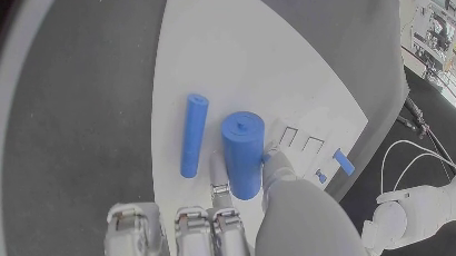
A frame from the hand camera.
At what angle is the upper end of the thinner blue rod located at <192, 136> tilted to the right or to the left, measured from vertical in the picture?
7° right

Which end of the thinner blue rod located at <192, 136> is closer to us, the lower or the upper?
Upper

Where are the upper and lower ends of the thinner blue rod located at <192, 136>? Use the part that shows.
<199, 95> and <188, 177>

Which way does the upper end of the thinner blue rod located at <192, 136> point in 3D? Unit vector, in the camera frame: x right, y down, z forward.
x=0.27, y=-0.85, z=-0.45

